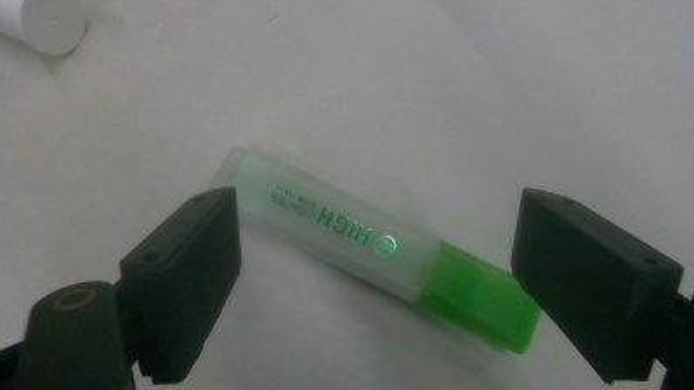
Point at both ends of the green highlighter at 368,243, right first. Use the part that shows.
535,327 and 220,169

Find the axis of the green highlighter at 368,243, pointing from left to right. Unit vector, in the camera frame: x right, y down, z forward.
(0.89, 0.44, -0.08)

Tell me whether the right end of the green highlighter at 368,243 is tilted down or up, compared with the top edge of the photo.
Down

